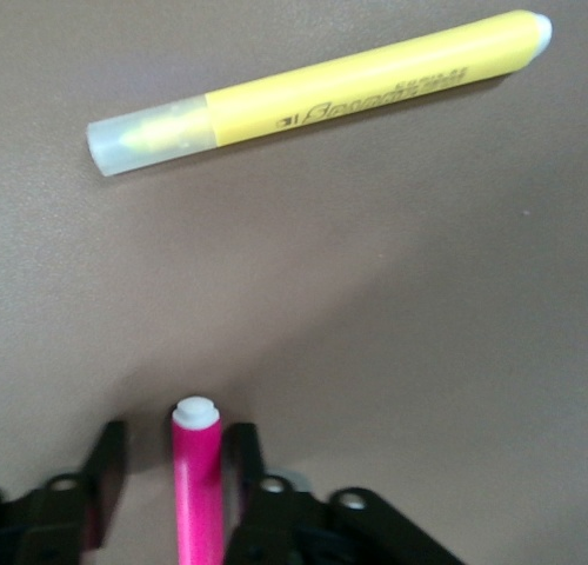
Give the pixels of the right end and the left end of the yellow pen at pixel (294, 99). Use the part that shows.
(551, 33) and (91, 152)

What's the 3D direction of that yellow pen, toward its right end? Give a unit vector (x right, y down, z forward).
x=0.96, y=-0.24, z=0.12

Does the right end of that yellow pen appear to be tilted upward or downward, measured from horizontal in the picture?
upward

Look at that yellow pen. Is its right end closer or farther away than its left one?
farther away

